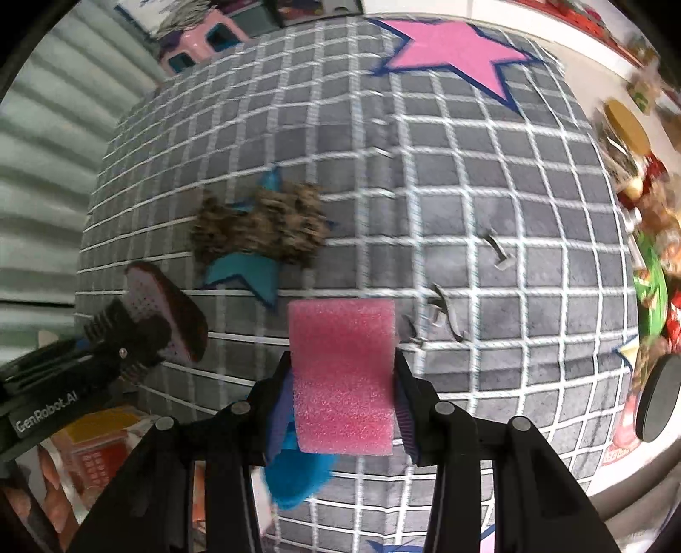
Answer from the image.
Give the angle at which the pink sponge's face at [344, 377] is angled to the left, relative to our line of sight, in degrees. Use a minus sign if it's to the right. 5
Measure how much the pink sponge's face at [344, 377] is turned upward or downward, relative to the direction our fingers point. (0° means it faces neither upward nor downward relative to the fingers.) 18 deg up
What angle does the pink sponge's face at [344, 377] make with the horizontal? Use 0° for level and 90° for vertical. 8 deg
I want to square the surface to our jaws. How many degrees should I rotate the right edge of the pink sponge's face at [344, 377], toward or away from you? turn it 6 deg away from me
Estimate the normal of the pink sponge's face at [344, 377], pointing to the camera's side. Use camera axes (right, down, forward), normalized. [-0.11, -0.10, -0.99]
